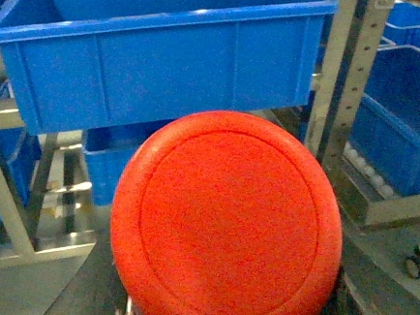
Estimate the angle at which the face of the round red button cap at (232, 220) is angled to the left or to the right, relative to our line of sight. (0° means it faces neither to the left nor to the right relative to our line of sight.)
right by 11°

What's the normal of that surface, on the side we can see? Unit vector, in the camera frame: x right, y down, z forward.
(0.14, -0.04, -0.99)

